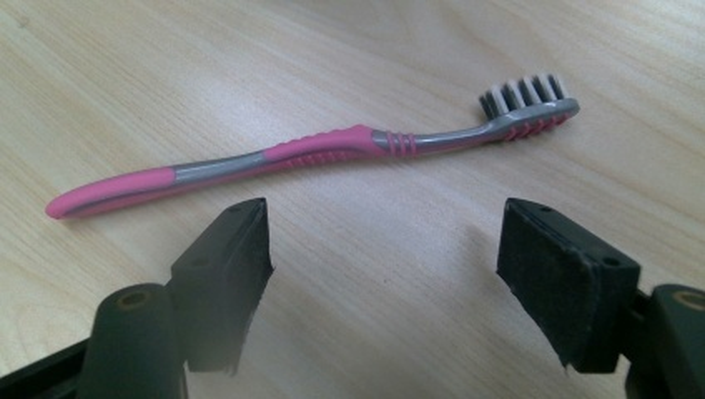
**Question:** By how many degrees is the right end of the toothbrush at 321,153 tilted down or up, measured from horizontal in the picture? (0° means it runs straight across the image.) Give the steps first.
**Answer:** Ends: right 578,109; left 42,201
Result: Up by 10°.

